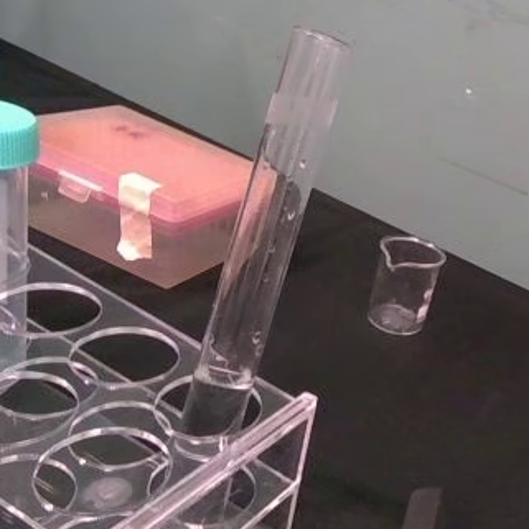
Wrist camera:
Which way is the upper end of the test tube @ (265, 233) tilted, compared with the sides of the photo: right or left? Right.
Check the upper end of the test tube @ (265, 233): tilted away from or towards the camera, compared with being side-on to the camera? Towards.
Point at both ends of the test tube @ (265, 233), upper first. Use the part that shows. (322, 33) and (207, 438)
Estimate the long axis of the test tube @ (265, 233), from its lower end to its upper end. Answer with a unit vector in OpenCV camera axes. (0.25, -0.93, -0.26)
